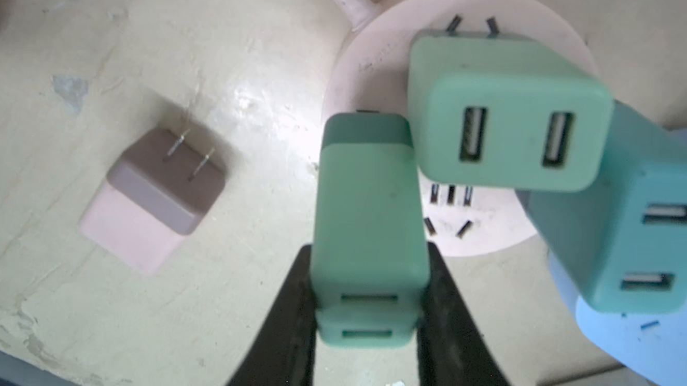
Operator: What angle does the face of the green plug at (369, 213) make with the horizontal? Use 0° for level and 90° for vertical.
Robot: 68 degrees
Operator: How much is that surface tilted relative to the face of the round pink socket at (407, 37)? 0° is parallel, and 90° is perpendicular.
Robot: 67 degrees
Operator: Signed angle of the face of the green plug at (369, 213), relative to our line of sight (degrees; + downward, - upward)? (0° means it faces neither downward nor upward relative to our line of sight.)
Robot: -29
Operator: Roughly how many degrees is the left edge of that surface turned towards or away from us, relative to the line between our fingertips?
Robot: 1 degree away from us
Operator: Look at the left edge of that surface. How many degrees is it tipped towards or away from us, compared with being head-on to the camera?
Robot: 0 degrees
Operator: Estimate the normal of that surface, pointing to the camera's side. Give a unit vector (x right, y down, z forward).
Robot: [-0.05, -0.53, -0.84]
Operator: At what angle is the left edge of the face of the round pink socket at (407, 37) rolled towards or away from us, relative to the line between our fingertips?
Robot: 3 degrees away from us
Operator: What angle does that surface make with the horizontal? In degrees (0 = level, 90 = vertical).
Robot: 1 degree
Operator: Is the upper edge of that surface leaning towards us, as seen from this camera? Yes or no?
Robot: Yes
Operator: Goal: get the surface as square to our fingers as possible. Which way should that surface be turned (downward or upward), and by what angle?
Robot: Turn it 10 degrees downward
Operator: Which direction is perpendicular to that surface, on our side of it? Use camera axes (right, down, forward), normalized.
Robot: [-0.10, 0.57, -0.82]
